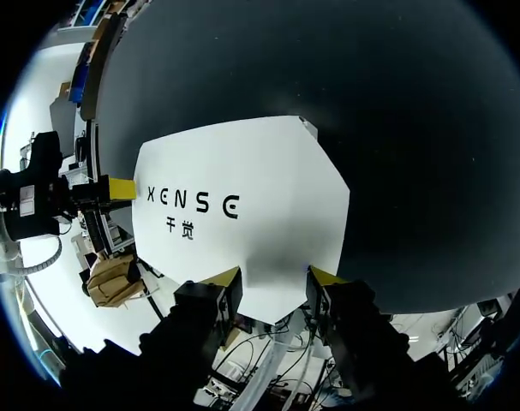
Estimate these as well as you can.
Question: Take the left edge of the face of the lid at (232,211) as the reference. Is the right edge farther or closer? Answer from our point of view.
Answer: closer

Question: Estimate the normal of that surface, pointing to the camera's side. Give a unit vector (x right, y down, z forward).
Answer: x=-0.44, y=0.05, z=-0.90

